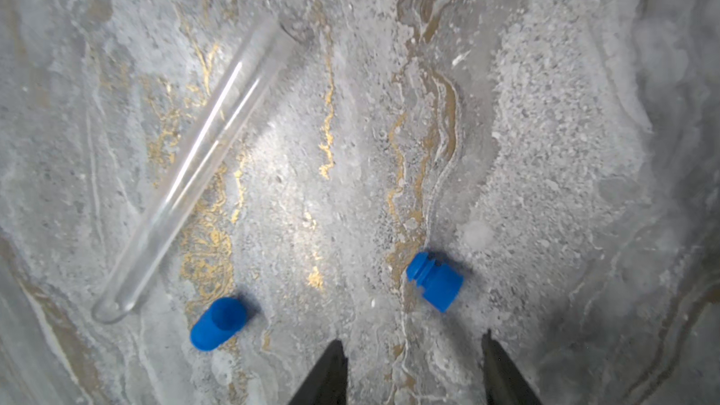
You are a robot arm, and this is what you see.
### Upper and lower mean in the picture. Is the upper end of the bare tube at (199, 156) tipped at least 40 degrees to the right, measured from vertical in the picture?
no

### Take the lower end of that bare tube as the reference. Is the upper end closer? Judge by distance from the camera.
yes

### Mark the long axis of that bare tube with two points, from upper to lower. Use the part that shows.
(278, 22) and (102, 322)

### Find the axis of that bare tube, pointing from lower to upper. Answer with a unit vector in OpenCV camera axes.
x=0.56, y=-0.77, z=-0.30

